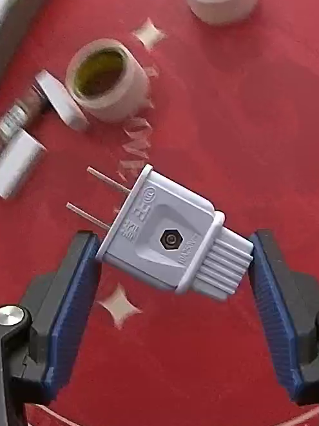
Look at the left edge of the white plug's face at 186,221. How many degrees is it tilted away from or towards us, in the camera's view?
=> 5 deg towards.
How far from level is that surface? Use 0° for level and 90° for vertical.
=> 23 deg.
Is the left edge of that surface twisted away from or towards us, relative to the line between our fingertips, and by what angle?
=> 3 deg towards.
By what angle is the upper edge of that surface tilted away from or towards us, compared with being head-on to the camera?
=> 3 deg towards.
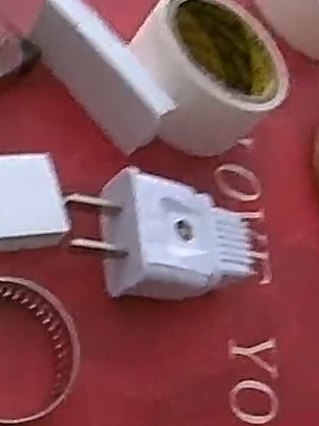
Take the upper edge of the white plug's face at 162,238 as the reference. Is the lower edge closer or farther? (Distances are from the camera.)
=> Closer.
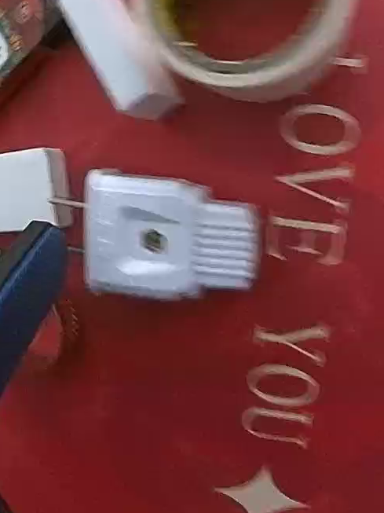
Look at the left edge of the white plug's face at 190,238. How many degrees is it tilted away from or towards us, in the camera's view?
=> 12 deg away.
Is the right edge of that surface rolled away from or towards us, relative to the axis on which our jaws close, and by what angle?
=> 3 deg towards.
